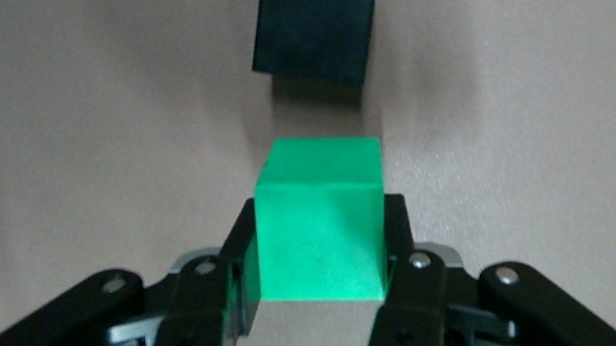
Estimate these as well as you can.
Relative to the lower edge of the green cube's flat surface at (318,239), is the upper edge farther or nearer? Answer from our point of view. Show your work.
Normal (right, down, forward): [-0.09, 0.29, -0.95]
Result: Nearer.
